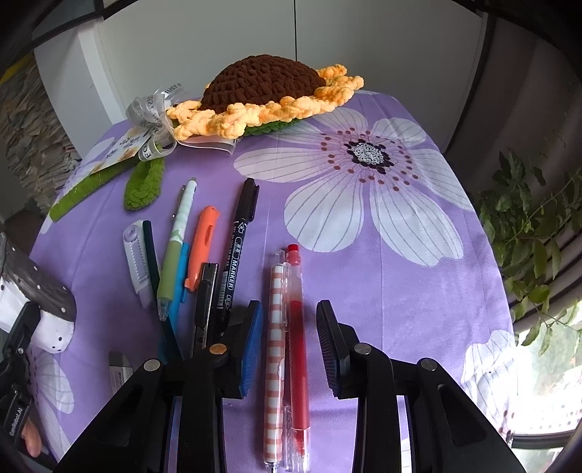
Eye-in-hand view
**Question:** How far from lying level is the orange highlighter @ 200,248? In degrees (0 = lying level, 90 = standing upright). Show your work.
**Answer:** Ends: lower 190,291; upper 212,205
Axis, upper to lower (right, down, forward): (-0.05, 0.85, -0.53)
Up: (-0.02, -0.54, -0.84)
Result: 1°

